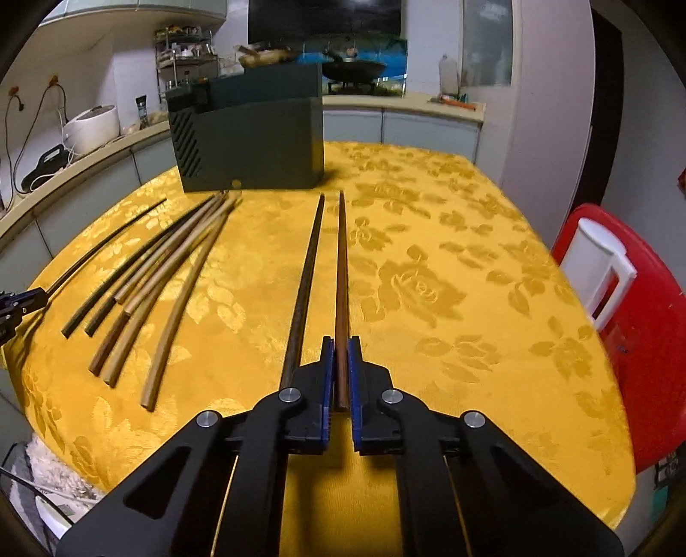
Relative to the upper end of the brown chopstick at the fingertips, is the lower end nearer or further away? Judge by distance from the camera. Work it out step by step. Ends: lower x=341, y=411; upper x=342, y=191
Axis, upper to lower (right, down, forward): [0.00, 0.60, -0.80]
Result: nearer
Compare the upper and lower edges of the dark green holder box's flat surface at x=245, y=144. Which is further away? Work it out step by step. Normal (right, down, forward): [-0.16, 0.67, -0.73]
Result: the lower edge
